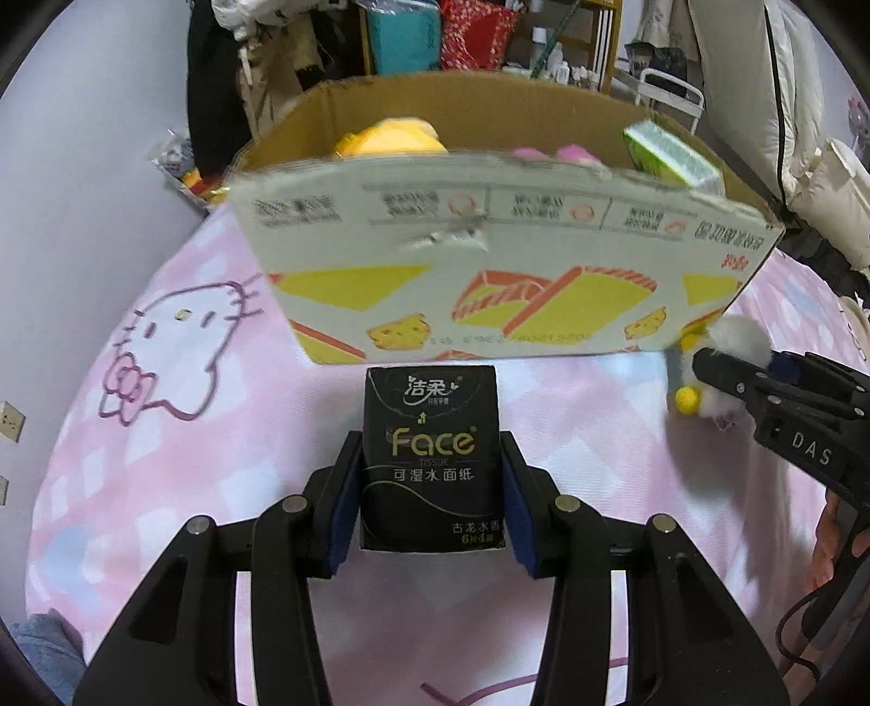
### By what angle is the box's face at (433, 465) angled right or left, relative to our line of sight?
Left by 1 degree

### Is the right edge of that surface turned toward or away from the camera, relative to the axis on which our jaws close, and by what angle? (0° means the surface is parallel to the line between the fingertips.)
Toward the camera by 2 degrees

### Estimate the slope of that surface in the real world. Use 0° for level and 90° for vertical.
7 degrees

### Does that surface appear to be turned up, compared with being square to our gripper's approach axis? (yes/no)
Yes

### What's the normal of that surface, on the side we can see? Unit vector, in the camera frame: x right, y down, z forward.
(-0.01, -0.42, -0.91)

